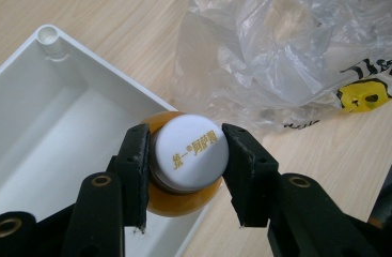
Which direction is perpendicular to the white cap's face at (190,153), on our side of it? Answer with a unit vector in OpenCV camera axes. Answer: x=0.32, y=-0.27, z=-0.91
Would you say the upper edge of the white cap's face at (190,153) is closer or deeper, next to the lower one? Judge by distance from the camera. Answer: deeper
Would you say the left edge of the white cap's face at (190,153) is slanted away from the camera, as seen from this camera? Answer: no
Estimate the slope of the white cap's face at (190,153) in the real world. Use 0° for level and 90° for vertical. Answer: 7°
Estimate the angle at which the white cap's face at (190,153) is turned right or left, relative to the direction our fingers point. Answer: 13° right
